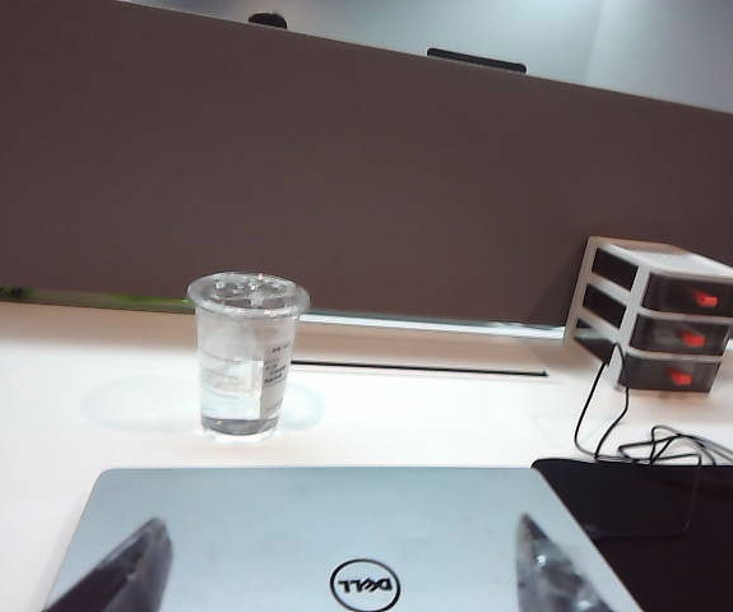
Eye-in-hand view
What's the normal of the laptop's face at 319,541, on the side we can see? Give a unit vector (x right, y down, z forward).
(0.13, -0.94, -0.31)
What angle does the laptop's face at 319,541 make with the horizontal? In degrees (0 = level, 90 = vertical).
1 degree.
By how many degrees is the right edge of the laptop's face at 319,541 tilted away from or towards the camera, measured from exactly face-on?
Away from the camera by 8 degrees.
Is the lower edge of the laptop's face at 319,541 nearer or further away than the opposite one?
Nearer.
